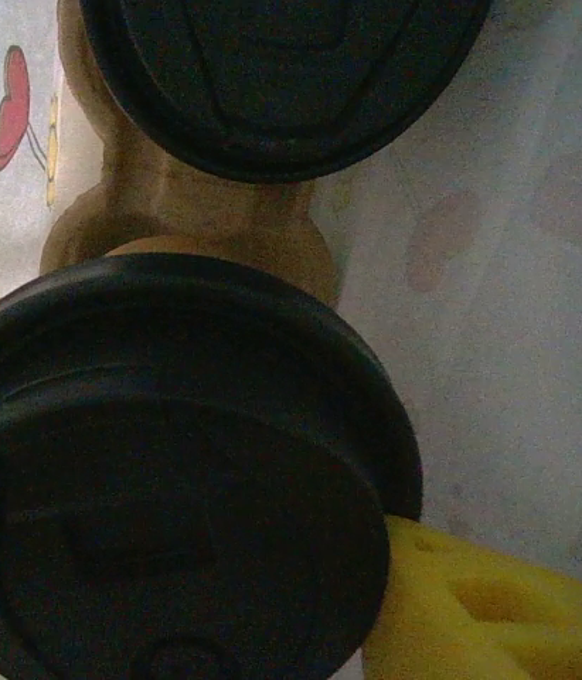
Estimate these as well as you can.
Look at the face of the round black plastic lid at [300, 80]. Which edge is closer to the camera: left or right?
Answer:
Left.
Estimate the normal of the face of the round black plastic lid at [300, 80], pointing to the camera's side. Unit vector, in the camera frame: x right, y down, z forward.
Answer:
(0.14, 0.46, -0.88)
